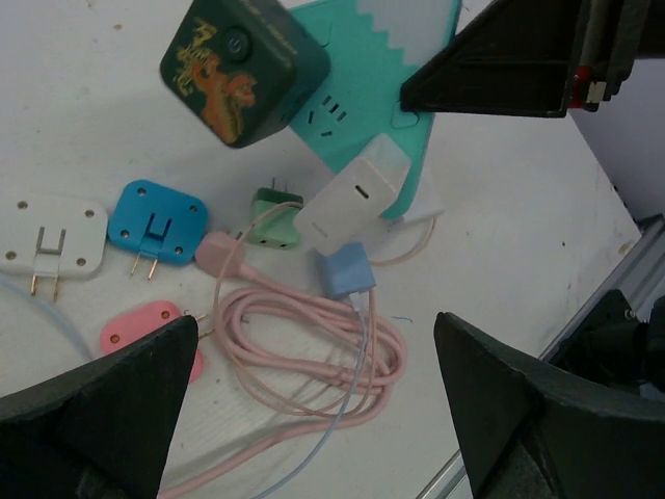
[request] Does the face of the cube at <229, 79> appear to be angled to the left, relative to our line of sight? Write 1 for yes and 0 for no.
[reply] 1
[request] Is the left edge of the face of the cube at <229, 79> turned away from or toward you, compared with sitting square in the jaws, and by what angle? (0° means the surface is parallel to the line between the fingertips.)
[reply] away from me by 14°
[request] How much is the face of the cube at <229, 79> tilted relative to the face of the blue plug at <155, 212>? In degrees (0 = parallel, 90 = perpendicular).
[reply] 53°
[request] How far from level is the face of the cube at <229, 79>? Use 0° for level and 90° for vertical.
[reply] 53°
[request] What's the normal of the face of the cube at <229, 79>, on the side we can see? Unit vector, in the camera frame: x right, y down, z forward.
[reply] x=-0.25, y=0.37, z=-0.89
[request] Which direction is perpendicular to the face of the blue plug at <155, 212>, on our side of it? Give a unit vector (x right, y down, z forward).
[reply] x=0.40, y=-0.24, z=-0.89
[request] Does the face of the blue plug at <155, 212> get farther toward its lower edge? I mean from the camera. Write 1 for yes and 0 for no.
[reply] 0
